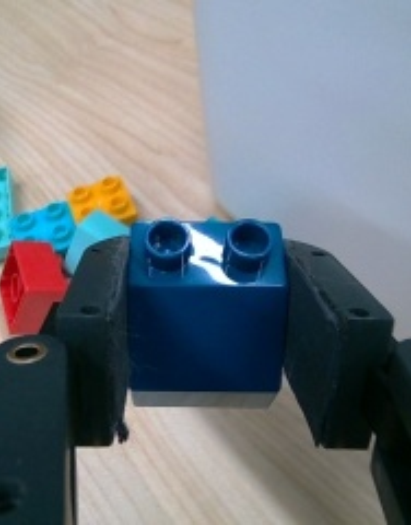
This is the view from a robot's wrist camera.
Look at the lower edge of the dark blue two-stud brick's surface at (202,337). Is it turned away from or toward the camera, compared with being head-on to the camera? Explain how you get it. Normal (right, down, forward): [0.02, 0.31, -0.95]
Result: Away from the camera
